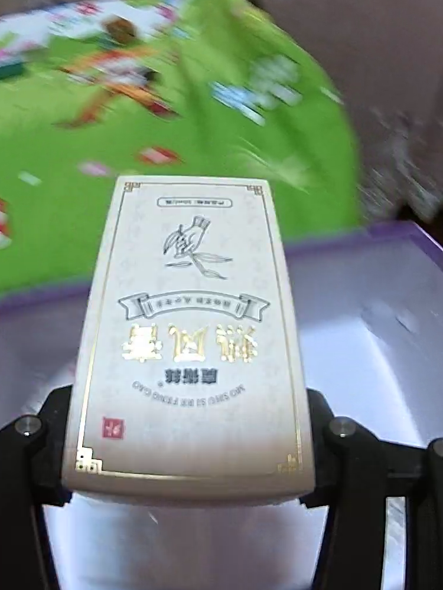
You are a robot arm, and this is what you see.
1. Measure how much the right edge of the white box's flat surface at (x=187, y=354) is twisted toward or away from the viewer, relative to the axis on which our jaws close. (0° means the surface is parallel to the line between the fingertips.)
away by 1°
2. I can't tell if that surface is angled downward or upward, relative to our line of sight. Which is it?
up
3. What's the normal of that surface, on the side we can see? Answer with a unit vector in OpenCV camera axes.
[0.10, -0.55, -0.83]
